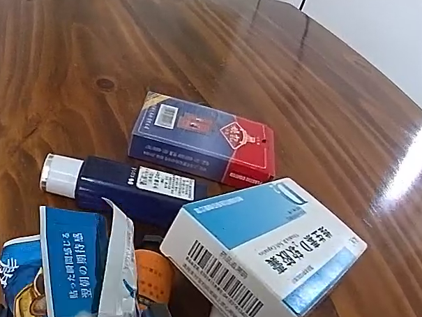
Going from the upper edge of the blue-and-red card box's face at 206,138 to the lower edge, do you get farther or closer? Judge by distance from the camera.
Closer
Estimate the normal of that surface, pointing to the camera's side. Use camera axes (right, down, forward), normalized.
x=0.26, y=-0.77, z=-0.58
